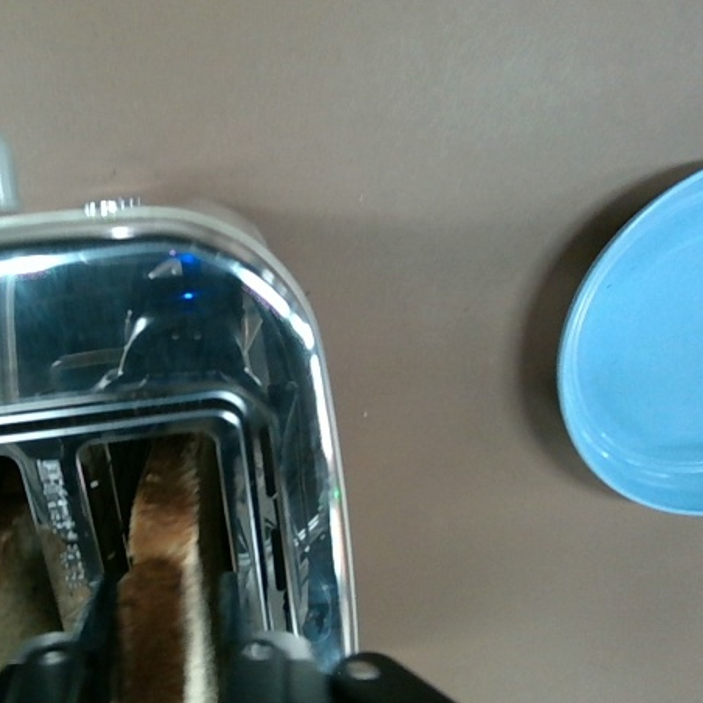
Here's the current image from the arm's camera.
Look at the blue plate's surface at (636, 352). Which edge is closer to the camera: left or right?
Left.

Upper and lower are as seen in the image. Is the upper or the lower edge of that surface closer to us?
Upper.

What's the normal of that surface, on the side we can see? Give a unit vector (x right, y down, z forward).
[0.25, 0.27, -0.93]

